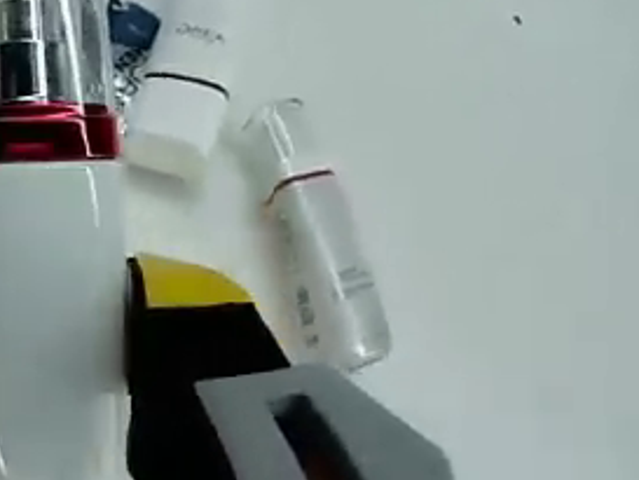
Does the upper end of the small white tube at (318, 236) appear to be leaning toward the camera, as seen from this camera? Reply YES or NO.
NO
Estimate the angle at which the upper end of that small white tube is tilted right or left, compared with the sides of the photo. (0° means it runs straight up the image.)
19 deg left
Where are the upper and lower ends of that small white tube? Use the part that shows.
(268, 105) and (357, 368)
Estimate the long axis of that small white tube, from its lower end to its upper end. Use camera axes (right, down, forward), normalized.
x=-0.35, y=-0.90, z=0.25
